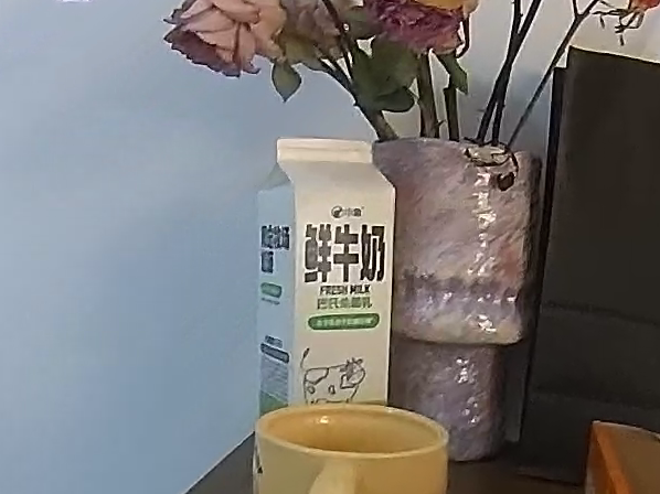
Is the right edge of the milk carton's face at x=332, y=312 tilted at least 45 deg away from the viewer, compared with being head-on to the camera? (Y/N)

N

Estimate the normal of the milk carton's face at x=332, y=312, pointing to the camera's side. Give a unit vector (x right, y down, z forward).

(0.39, 0.04, -0.92)

